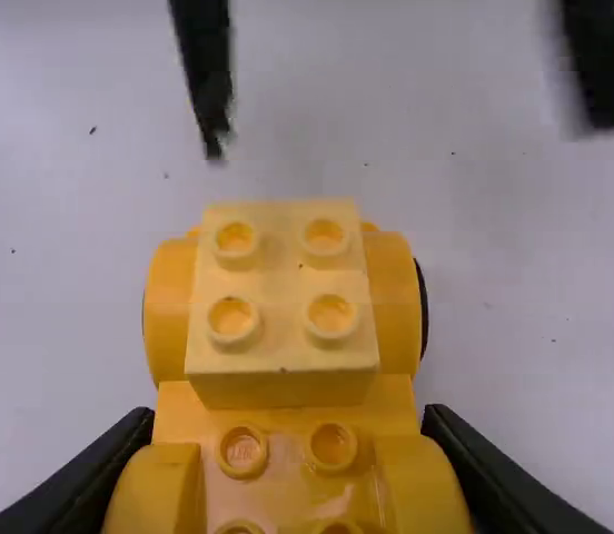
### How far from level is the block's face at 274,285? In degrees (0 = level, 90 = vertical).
2 degrees.

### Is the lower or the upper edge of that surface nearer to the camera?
Lower.

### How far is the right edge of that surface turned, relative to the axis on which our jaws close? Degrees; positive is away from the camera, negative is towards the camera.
-1

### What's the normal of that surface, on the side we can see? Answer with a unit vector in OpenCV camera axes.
(-0.01, -0.53, -0.85)

